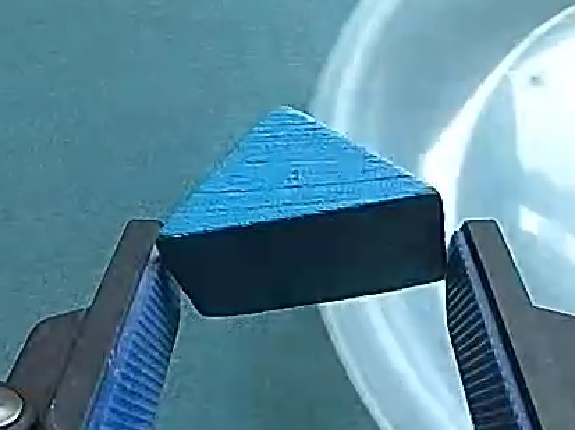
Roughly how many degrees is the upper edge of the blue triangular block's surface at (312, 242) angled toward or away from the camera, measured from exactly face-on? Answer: Toward by 43°.
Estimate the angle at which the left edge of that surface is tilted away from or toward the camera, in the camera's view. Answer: Toward by 4°.
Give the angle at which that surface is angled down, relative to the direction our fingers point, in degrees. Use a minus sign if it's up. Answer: 14
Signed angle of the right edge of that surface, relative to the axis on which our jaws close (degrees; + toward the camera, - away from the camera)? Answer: -3
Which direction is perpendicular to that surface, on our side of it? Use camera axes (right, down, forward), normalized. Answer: (0.03, 0.66, -0.75)
